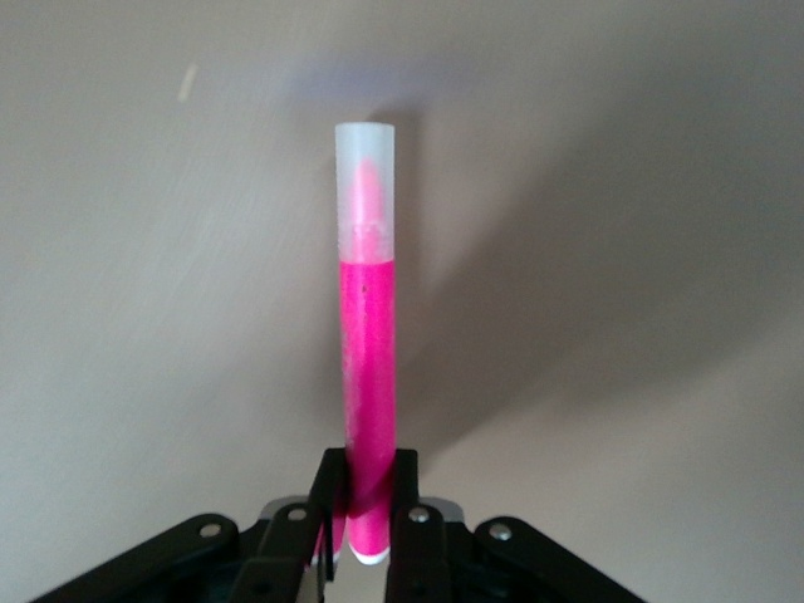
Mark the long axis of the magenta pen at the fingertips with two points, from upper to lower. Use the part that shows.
364,123 and 372,563
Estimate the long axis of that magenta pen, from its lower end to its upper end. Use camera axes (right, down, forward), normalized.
(0.00, -0.97, -0.22)
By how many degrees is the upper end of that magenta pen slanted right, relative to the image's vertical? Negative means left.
-1
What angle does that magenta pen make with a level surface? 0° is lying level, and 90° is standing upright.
7°.
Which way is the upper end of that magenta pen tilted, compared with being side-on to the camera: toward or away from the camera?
Toward.
